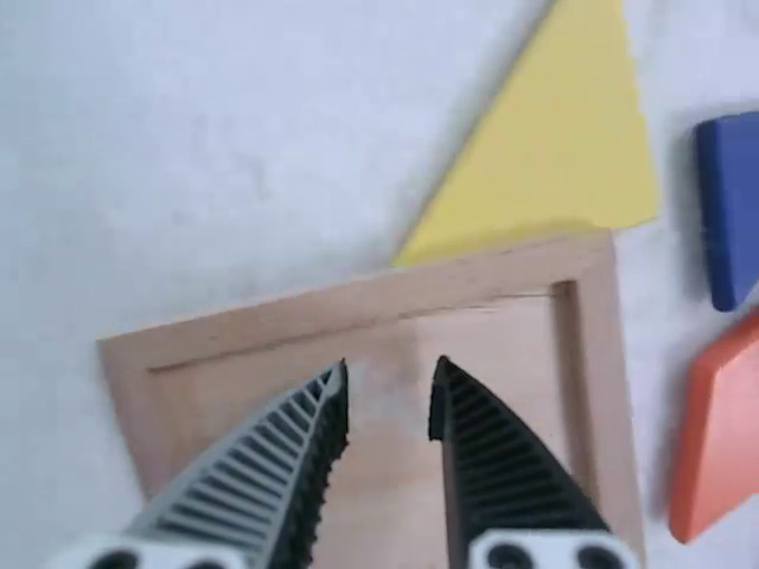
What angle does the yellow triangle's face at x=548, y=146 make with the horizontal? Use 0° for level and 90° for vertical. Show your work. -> Normal (right, down, forward): [0.02, 0.24, -0.97]
Up: [-0.03, 0.19, -0.98]
Result: 4°
